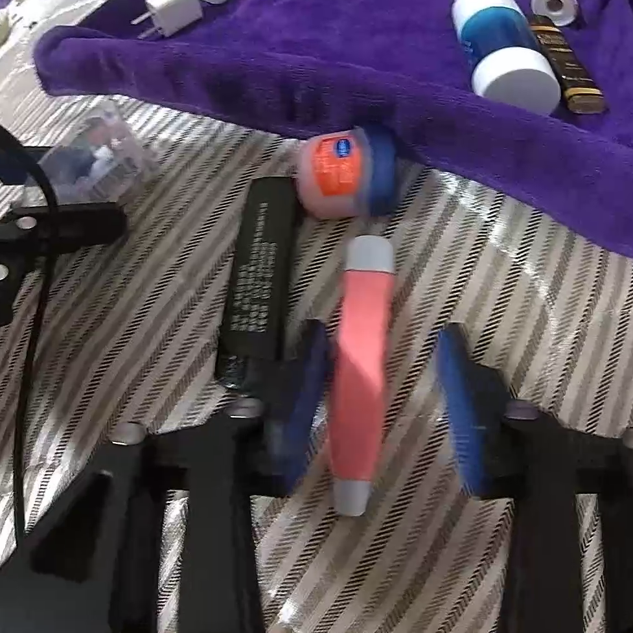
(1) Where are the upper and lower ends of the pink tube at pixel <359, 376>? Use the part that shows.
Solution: <371, 234> and <349, 516>
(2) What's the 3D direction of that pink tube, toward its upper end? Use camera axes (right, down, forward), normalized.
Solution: x=0.12, y=-0.97, z=0.23
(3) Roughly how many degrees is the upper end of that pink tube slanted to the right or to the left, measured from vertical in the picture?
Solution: right by 4°
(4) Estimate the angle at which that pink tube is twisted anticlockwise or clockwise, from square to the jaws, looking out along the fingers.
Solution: clockwise by 5°
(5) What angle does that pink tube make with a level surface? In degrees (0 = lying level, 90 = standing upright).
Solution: 4°
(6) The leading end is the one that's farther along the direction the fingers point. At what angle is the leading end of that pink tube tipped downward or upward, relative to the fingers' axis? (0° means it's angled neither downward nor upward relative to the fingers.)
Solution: up by 49°
